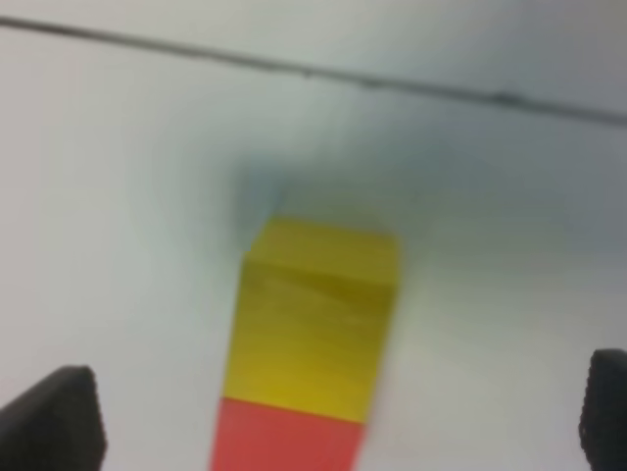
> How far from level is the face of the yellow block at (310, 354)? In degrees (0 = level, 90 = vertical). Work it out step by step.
Normal (right, down, forward): x=-0.09, y=0.26, z=-0.96
Up: x=-0.13, y=0.30, z=-0.95
Result: 3 degrees
